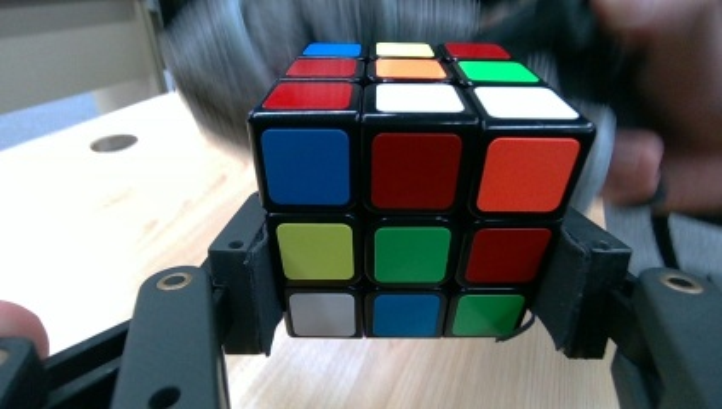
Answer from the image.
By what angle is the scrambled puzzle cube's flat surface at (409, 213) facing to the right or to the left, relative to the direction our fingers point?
left by 2°
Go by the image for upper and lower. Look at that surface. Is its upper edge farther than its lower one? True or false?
false
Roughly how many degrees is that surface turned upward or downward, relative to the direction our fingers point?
down by 14°
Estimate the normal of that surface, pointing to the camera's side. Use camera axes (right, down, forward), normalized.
x=-0.04, y=0.52, z=-0.85
